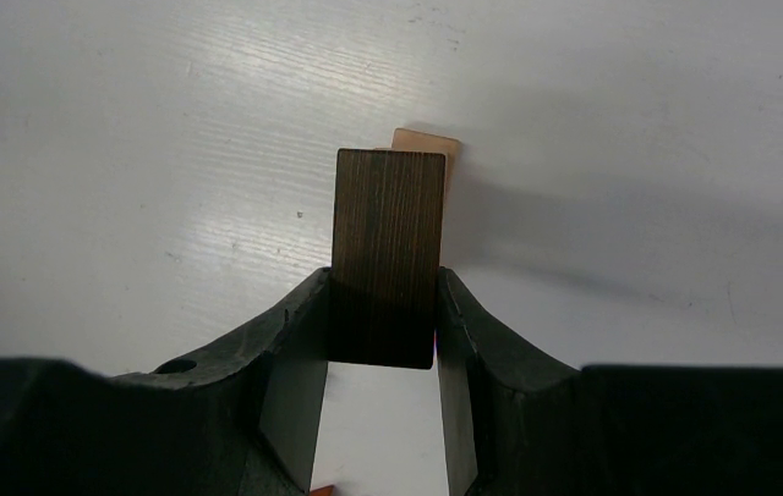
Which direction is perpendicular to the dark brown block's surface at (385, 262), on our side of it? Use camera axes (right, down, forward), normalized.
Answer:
x=-0.11, y=0.12, z=-0.99
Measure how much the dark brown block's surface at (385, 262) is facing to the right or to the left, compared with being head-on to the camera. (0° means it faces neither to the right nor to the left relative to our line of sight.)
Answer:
Left by 7°
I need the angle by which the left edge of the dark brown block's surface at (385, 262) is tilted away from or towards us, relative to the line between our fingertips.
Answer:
Away by 4°
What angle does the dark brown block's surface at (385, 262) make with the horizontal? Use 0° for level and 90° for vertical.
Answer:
6°
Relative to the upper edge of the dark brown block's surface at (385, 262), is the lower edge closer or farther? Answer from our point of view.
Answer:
Farther
